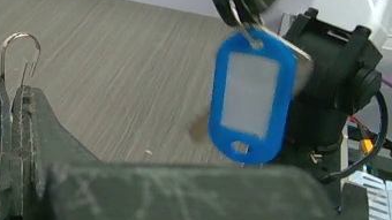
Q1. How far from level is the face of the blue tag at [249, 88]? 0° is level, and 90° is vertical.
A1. 74°

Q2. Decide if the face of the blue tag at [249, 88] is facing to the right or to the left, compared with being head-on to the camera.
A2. to the left

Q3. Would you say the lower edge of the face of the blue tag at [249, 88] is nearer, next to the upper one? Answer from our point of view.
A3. no

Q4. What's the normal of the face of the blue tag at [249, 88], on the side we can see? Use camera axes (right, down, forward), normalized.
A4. (-0.27, 0.31, -0.91)

